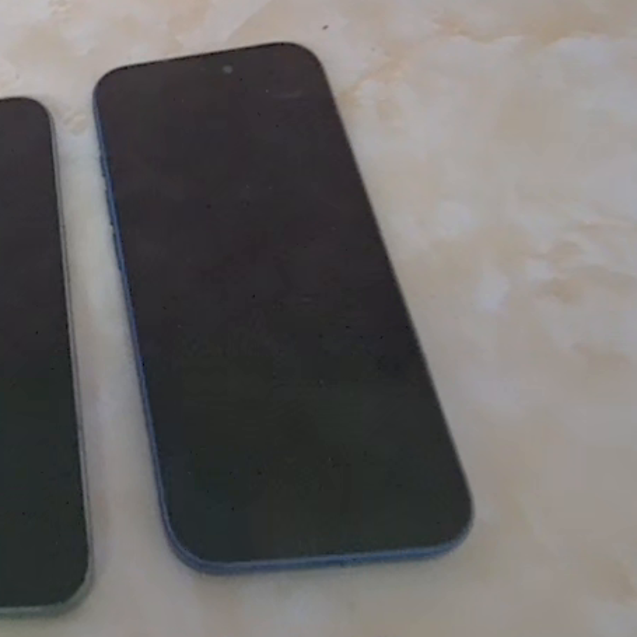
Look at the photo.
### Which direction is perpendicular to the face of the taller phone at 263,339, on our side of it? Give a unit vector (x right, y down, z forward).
(0.17, -0.45, -0.88)

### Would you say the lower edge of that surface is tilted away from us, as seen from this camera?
No

